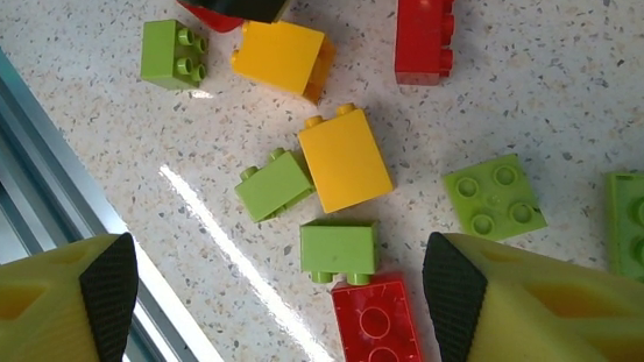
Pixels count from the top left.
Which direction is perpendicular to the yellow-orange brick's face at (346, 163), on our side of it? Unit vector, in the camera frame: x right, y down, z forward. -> (-0.19, 0.01, -0.98)
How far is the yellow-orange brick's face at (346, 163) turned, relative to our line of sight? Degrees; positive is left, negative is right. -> 8
